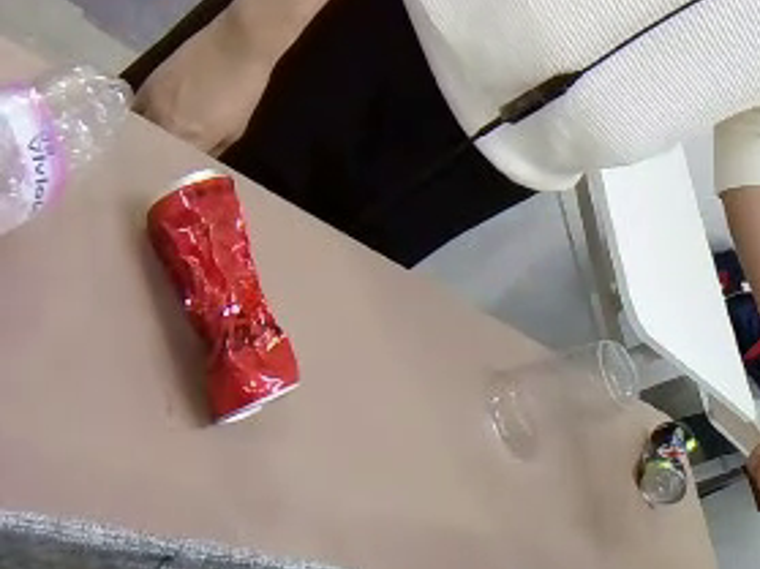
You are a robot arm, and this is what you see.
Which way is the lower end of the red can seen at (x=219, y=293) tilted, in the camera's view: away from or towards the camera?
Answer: towards
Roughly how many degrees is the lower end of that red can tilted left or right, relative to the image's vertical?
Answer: 21° right
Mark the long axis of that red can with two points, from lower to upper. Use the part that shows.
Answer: (x=265, y=404) and (x=178, y=181)
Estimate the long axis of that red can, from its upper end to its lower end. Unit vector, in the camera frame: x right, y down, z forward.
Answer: [0.41, 0.89, -0.19]
